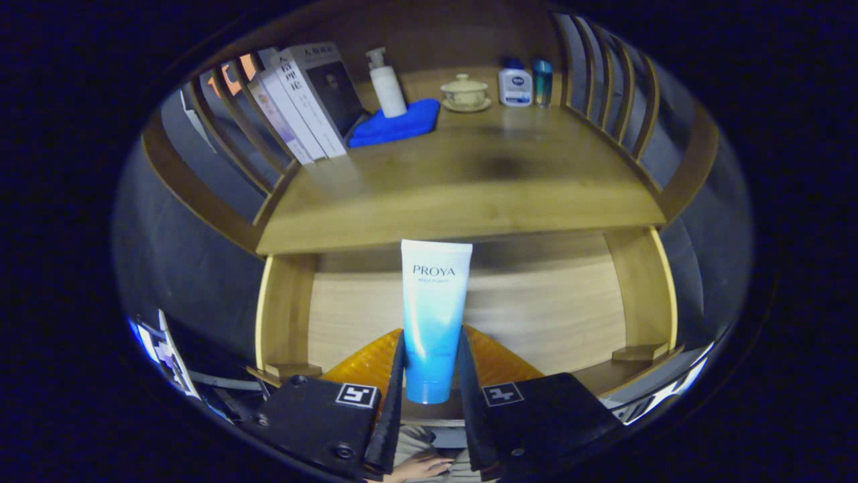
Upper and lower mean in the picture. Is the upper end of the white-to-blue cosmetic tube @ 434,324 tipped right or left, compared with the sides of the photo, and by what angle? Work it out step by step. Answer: Ends: upper 439,241; lower 428,403
Result: 4 degrees right
